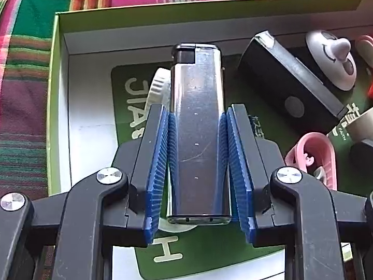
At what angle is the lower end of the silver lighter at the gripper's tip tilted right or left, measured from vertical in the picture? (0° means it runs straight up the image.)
Right by 1 deg.

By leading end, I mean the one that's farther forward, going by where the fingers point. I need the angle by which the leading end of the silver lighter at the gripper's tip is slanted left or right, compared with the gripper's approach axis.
Left by 1 deg.

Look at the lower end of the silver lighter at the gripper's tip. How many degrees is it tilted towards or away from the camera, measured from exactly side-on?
Towards by 29 deg.

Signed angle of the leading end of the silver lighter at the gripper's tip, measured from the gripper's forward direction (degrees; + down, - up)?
-30

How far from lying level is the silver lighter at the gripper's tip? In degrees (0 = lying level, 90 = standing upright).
1 deg.

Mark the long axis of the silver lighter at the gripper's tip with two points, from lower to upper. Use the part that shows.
(199, 224) and (195, 44)

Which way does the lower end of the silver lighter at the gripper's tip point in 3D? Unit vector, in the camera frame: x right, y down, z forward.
(0.00, 0.90, -0.43)

